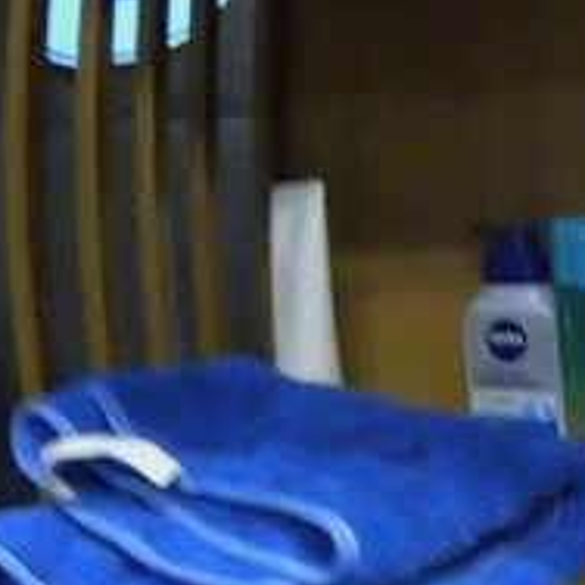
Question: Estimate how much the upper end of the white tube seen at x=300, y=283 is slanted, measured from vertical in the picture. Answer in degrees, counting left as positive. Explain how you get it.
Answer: Ends: upper x=295, y=179; lower x=309, y=386
Result: 4

